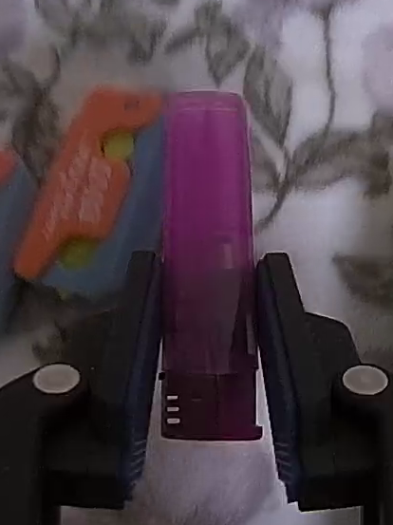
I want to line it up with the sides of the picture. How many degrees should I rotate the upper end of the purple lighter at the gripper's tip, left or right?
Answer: Turn it 1° right
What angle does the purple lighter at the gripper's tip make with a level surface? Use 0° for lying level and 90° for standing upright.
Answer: 8°
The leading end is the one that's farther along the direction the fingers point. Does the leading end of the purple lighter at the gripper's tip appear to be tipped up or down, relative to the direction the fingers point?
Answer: Up
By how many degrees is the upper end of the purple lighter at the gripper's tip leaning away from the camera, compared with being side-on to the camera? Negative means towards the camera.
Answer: 11
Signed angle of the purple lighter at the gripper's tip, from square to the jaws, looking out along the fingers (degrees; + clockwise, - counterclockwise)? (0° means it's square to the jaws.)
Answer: -2
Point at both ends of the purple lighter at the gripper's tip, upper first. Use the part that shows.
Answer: (205, 91) and (213, 440)
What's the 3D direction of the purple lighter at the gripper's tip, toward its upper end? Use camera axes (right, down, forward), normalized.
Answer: x=-0.02, y=-0.98, z=0.18
